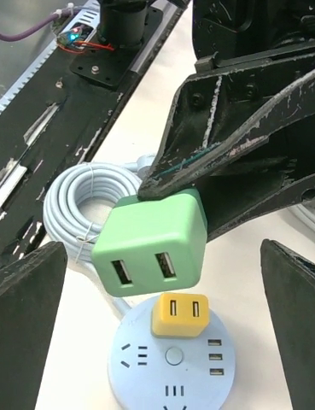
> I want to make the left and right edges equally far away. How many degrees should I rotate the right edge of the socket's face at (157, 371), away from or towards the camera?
Turn it towards the camera by 9°
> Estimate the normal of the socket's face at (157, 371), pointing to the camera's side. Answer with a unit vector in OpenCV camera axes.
[0.16, -0.49, -0.86]
